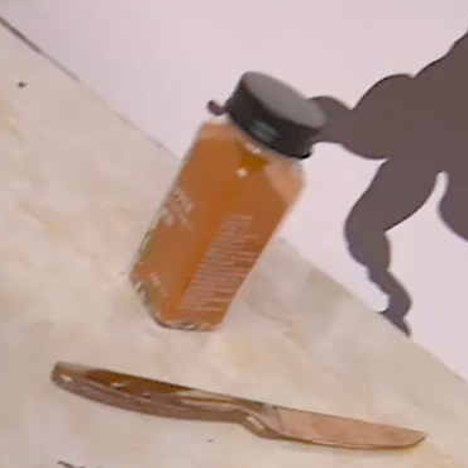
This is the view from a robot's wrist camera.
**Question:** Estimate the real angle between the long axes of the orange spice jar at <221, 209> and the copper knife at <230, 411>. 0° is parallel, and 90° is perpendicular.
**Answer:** 90°.

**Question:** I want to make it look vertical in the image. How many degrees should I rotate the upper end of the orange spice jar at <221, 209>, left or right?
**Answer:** Turn it left by 27°.

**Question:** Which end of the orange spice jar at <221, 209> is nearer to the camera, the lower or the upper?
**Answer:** The upper end.

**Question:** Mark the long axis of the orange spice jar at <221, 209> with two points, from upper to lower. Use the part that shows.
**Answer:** <286, 83> and <162, 324>

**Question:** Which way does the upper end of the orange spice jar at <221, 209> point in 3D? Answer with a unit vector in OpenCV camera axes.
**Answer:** [0.46, -0.82, -0.34]

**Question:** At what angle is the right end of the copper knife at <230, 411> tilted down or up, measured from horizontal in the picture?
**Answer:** Down by 11°.

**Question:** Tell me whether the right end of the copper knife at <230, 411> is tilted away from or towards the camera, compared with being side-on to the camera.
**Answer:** Away from the camera.

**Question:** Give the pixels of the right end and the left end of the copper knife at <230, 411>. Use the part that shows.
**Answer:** <423, 448> and <51, 376>

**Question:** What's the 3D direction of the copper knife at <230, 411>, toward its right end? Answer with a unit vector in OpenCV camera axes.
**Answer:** [0.81, 0.24, 0.53]

